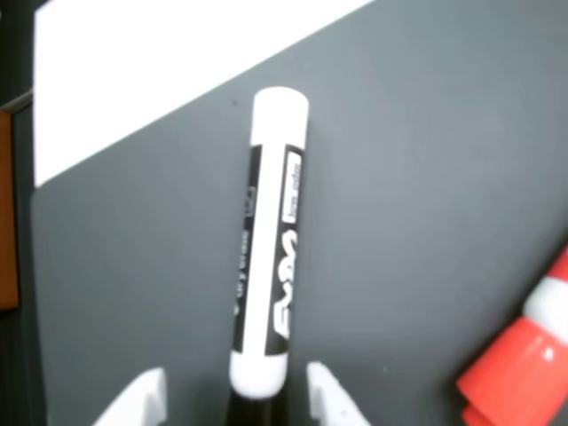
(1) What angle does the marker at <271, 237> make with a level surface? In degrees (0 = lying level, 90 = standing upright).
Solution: 1 degree.
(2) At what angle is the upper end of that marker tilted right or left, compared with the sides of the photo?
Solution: 6 degrees right.
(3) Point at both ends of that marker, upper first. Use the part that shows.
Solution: <287, 87> and <253, 399>
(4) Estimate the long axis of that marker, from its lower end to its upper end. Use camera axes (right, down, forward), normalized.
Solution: [0.10, -0.99, 0.11]
